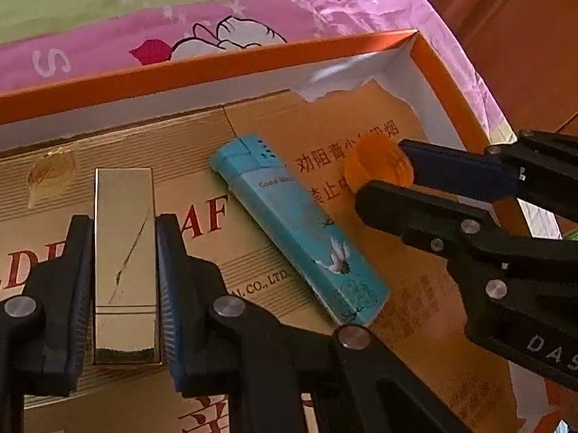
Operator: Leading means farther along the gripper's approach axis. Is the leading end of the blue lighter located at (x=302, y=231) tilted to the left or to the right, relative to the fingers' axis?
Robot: left
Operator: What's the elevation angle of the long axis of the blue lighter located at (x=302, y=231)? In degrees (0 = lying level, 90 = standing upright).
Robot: 3 degrees
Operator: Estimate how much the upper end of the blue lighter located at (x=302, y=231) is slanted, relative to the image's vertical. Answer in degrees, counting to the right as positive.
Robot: -39
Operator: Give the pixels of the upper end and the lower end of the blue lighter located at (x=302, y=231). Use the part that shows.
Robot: (x=227, y=140) and (x=372, y=322)
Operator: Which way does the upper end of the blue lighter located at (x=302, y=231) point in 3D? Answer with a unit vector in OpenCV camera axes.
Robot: [-0.64, -0.77, 0.04]
